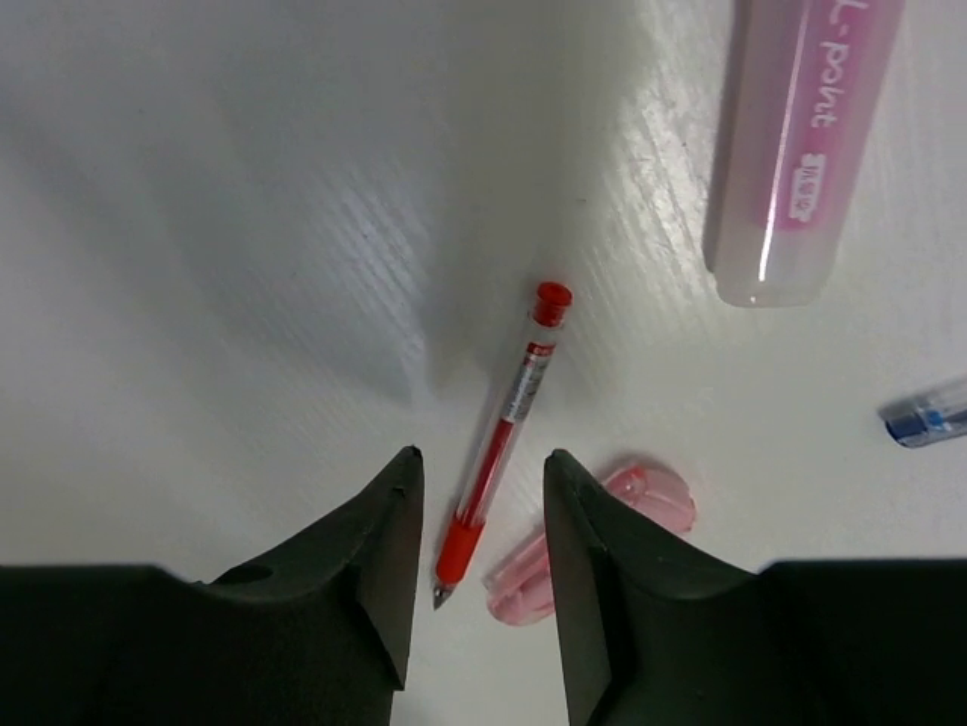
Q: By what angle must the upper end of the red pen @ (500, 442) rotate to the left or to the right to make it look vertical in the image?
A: Turn it left by 22°.
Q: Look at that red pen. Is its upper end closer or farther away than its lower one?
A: Closer.
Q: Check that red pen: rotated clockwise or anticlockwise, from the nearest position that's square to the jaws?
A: Clockwise.
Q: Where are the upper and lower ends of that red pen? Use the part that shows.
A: (564, 285) and (433, 607)
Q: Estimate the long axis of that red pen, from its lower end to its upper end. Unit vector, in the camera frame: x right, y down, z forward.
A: (0.28, -0.79, -0.54)
